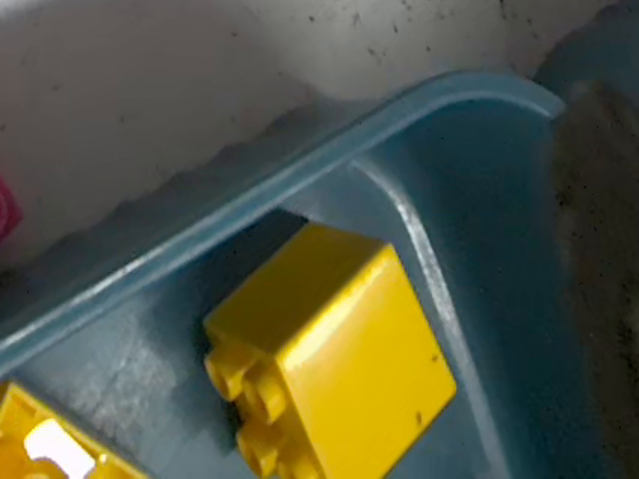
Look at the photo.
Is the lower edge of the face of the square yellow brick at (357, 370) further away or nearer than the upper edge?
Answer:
Further away.
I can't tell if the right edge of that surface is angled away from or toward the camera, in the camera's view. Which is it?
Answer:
Away.
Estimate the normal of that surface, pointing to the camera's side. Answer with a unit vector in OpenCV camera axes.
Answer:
x=0.58, y=0.14, z=-0.80
